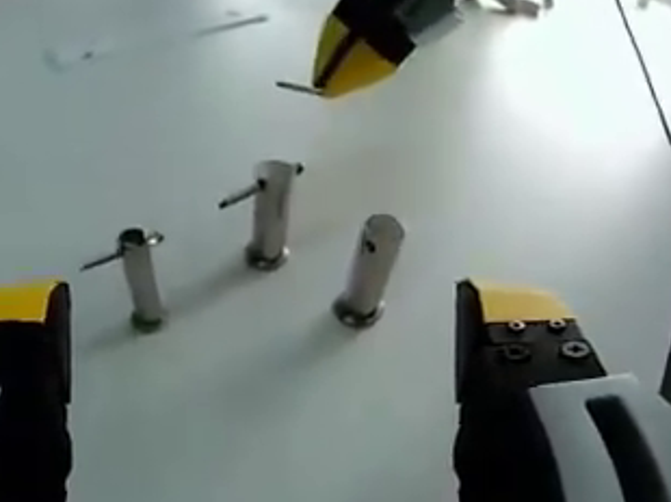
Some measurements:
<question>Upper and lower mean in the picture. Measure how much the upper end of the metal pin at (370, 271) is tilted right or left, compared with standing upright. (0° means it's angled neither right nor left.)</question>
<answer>Left by 1°</answer>
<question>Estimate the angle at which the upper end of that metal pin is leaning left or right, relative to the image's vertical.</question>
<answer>Right by 18°</answer>
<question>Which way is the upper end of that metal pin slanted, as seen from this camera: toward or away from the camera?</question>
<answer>Toward</answer>
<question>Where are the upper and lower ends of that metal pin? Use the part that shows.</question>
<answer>(387, 215) and (351, 326)</answer>
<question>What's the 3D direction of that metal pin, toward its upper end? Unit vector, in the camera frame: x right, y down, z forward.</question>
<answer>[0.15, -0.69, -0.71]</answer>
